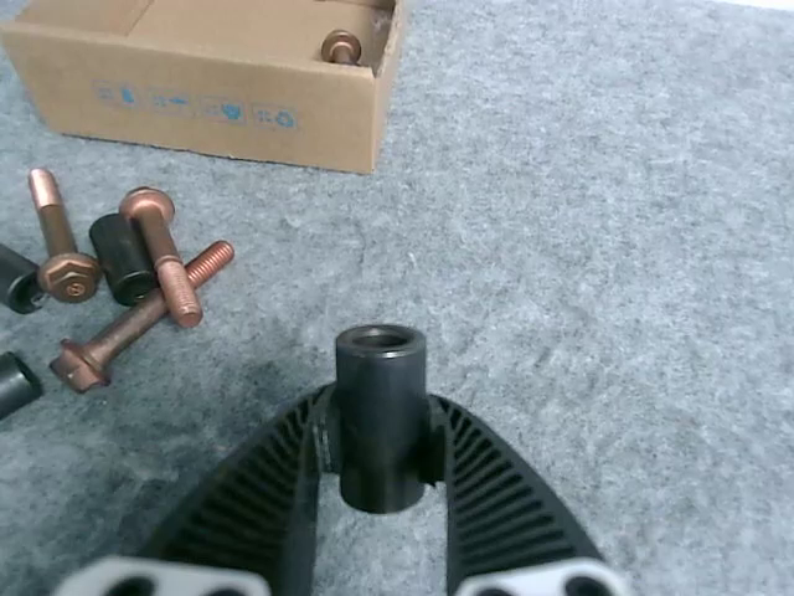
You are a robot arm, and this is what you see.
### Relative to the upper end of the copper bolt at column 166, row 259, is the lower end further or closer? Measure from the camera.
Closer.

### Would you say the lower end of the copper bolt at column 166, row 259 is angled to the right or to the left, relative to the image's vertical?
To the right.

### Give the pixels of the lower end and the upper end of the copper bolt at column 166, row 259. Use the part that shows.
column 189, row 327 and column 141, row 188

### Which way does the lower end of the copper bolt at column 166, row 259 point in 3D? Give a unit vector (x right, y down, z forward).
[0.45, 0.66, -0.60]

